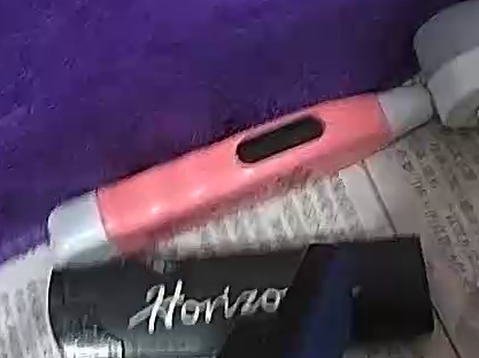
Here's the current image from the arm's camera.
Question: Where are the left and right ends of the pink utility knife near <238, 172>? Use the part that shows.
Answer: <47, 248> and <431, 95>

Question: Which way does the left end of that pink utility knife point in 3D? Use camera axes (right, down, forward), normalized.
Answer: [-0.93, 0.37, 0.00]

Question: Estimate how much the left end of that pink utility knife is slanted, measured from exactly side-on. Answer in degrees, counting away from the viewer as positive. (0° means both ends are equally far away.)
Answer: 0

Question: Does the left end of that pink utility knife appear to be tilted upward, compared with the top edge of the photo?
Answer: No

